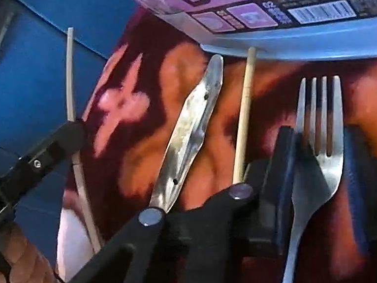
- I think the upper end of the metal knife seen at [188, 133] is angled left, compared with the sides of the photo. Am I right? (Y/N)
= N
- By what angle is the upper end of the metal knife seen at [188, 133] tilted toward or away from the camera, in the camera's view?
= 8 degrees toward the camera.
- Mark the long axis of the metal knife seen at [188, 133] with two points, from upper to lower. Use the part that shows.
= [222, 57] and [158, 210]
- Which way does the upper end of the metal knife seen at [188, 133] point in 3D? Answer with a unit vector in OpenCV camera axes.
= (0.40, -0.90, -0.15)
